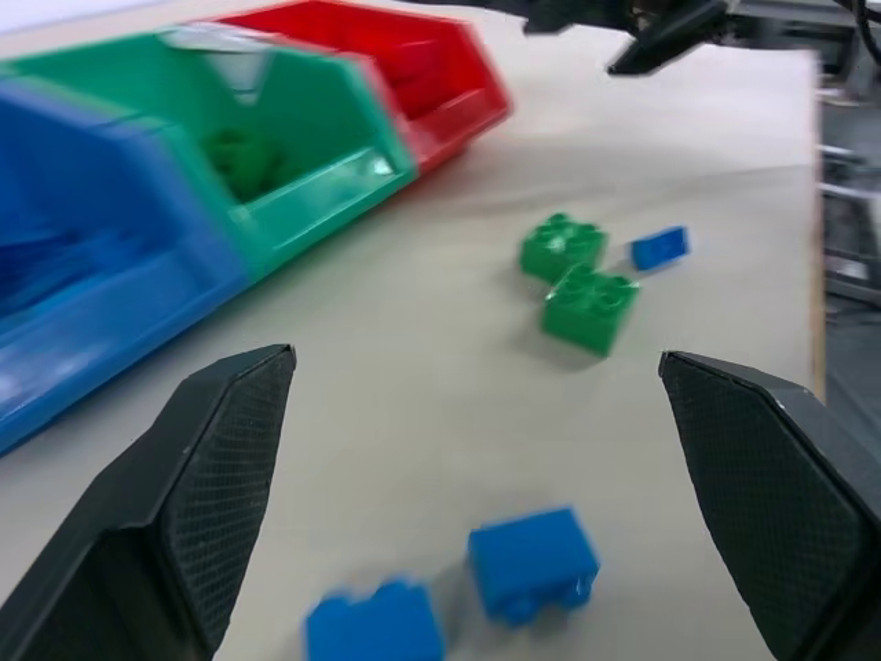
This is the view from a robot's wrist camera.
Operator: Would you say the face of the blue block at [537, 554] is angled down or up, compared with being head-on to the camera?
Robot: Up.
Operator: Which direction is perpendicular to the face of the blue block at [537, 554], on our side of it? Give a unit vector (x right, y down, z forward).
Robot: x=-0.02, y=-0.74, z=-0.67
